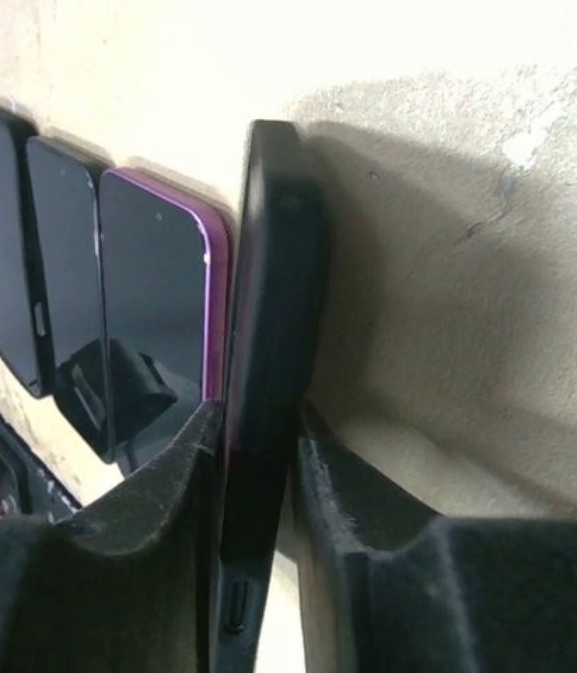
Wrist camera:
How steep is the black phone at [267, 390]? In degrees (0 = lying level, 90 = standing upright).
6°
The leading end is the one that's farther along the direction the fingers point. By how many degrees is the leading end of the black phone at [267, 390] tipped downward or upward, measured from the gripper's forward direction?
60° up
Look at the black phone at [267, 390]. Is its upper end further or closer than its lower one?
Closer
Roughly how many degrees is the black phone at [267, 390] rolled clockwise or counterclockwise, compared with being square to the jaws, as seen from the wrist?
7° CW
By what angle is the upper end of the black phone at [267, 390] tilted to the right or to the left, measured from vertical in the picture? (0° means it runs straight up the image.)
7° right
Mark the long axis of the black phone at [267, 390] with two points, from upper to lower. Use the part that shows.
[300, 124] and [232, 671]
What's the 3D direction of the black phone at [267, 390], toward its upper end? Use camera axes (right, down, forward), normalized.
(0.12, -0.93, -0.34)
